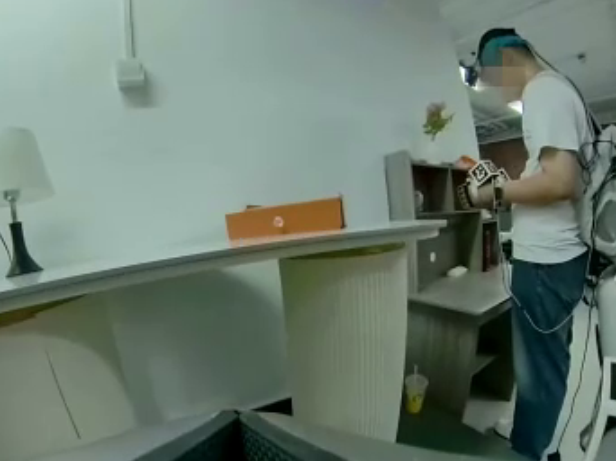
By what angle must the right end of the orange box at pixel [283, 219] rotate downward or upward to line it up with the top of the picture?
turn it 7 degrees down

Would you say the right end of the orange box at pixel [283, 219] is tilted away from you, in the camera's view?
no

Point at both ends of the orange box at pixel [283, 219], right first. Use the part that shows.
[342, 212] and [226, 227]

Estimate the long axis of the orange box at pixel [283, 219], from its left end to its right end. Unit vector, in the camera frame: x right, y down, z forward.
[0.99, -0.10, -0.11]

